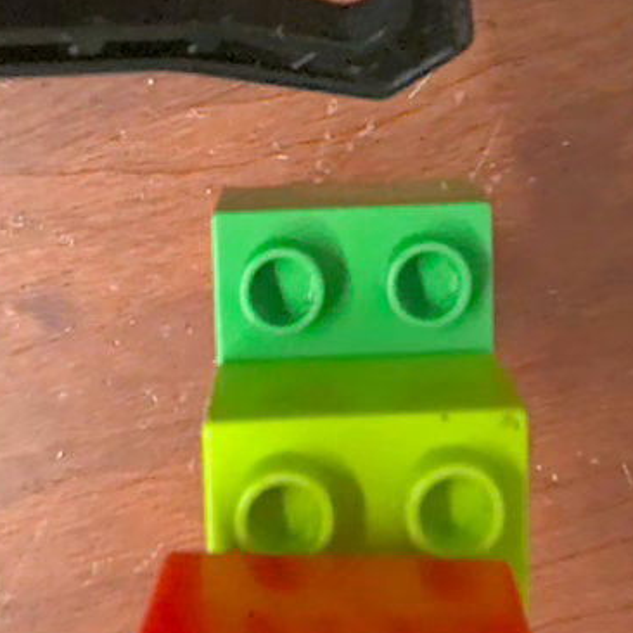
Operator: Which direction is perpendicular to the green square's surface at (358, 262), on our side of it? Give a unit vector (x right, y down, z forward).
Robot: (-0.04, 0.27, -0.96)
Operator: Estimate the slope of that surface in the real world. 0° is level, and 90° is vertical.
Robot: 4 degrees.
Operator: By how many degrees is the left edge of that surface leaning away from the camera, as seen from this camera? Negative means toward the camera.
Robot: 0
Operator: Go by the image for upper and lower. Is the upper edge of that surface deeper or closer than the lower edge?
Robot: Closer.
